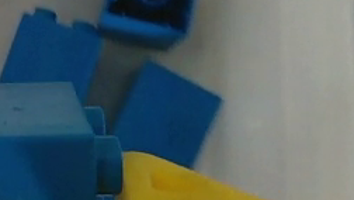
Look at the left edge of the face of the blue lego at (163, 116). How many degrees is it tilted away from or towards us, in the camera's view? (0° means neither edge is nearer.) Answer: towards by 13°
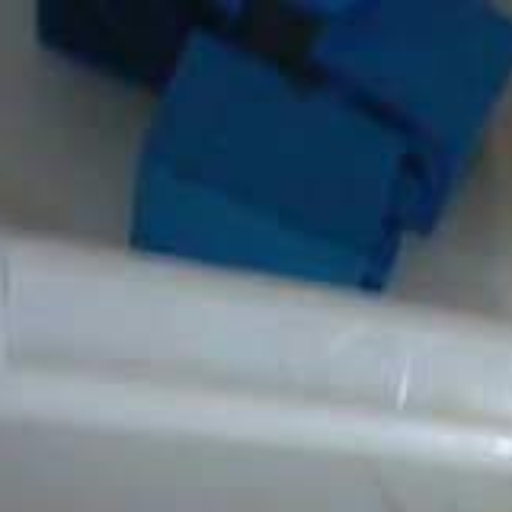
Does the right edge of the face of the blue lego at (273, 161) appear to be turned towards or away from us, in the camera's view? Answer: away
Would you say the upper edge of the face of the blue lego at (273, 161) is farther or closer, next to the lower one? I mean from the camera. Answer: farther
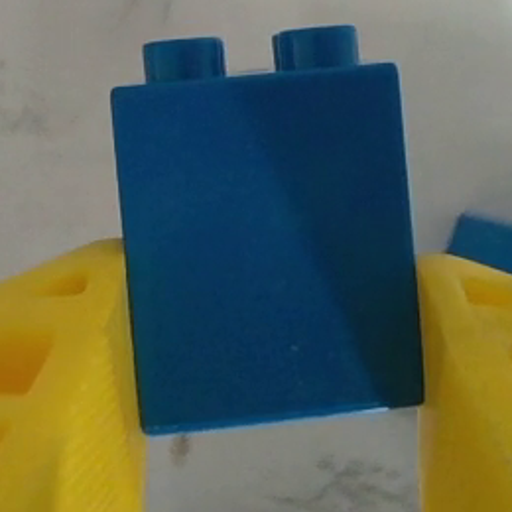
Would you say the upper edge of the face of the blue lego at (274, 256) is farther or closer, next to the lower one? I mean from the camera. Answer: closer
